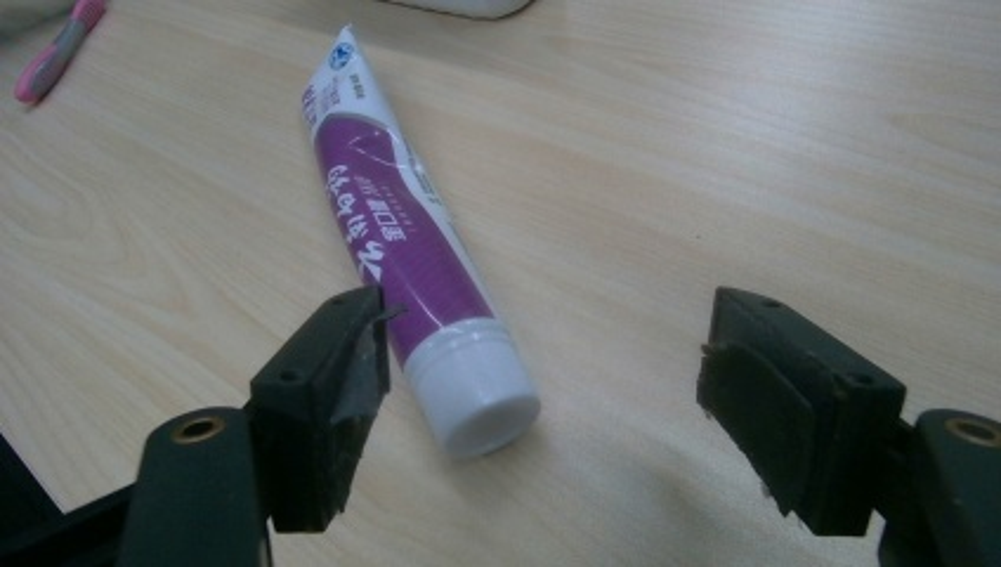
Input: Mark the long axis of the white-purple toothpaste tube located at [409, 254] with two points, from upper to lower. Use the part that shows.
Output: [305, 44] and [504, 444]
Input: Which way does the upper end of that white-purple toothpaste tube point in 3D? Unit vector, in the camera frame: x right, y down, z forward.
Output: [-0.43, -0.68, 0.60]
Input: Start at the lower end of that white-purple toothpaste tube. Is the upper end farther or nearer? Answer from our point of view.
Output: farther
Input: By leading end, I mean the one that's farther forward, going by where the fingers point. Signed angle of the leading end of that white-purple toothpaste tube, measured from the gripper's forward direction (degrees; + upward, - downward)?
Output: 31
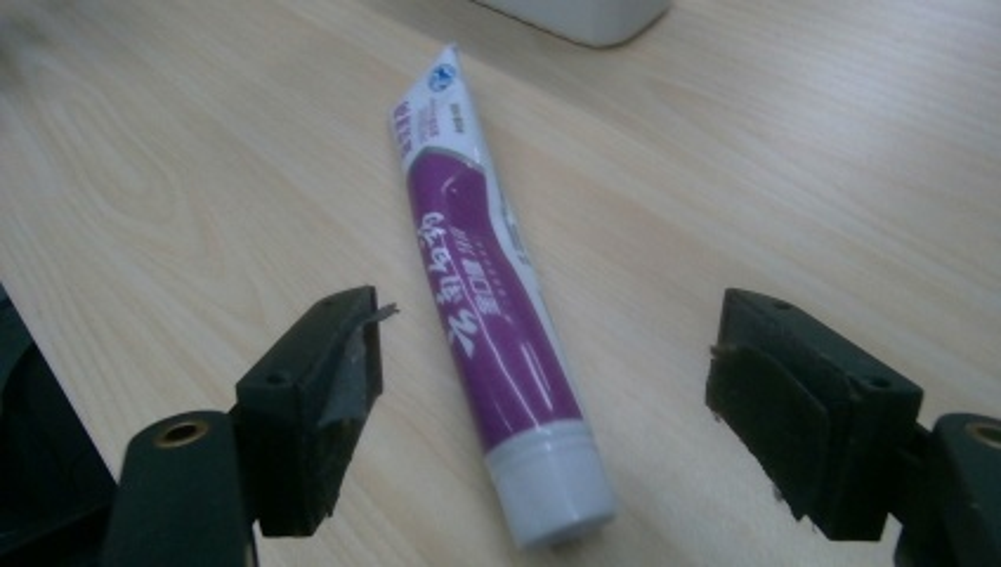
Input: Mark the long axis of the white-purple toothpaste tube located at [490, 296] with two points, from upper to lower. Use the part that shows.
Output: [413, 59] and [568, 538]
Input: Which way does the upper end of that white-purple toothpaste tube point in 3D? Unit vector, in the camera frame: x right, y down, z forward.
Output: [-0.27, -0.78, 0.56]
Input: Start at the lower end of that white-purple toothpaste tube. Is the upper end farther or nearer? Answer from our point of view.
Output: farther
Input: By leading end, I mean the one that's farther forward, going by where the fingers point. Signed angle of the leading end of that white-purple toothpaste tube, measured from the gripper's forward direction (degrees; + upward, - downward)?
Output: 36
